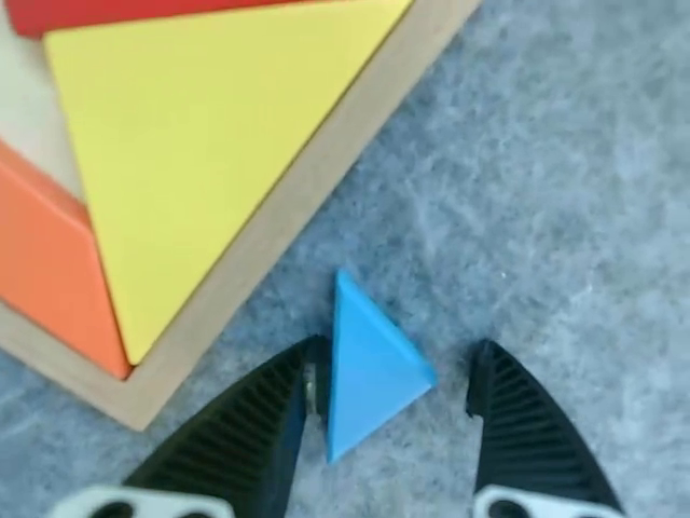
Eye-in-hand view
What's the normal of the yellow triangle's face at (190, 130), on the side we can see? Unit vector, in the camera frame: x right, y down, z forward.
[0.01, 0.30, -0.95]
